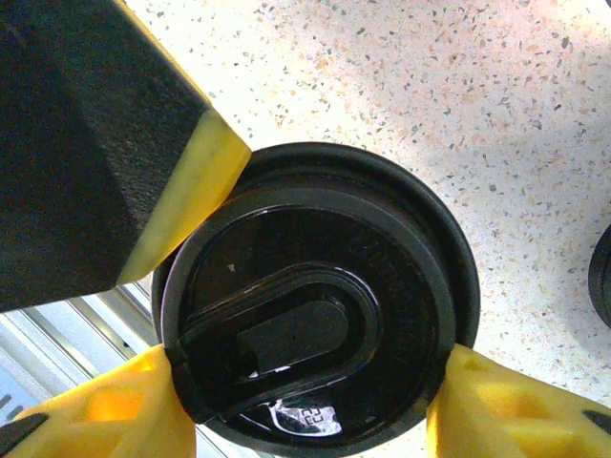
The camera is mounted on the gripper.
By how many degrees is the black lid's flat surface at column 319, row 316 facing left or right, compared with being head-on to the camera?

Left by 1 degree.

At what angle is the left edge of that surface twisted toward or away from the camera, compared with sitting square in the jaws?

Away by 2 degrees.

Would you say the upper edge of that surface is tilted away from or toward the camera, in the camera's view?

Toward.

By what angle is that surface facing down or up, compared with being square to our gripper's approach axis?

Up by 14 degrees.

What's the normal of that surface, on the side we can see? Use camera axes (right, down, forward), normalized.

x=-0.04, y=0.20, z=-0.98

